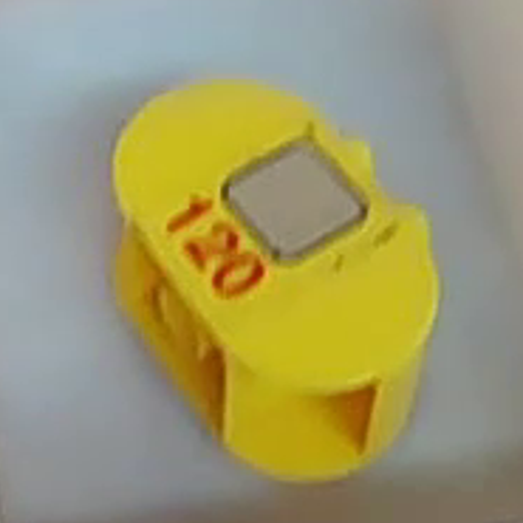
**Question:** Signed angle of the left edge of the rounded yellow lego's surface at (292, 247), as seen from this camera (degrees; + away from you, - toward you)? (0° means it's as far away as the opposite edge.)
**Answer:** -4

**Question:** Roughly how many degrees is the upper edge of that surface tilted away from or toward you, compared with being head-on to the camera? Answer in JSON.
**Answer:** {"direction": "away", "degrees": 33}

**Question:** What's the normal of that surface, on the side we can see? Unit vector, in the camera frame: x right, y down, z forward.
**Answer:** (0.04, -0.54, -0.84)

